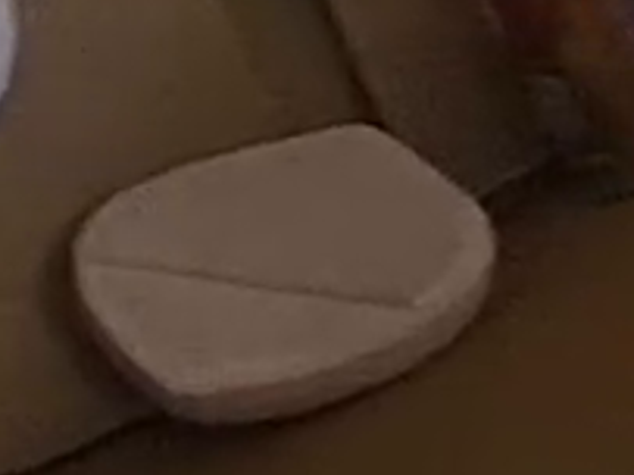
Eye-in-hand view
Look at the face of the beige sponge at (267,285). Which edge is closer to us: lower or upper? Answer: The lower edge
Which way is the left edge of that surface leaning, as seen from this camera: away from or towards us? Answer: Away from us
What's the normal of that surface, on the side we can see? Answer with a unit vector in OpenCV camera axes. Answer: (-0.12, -0.65, -0.75)
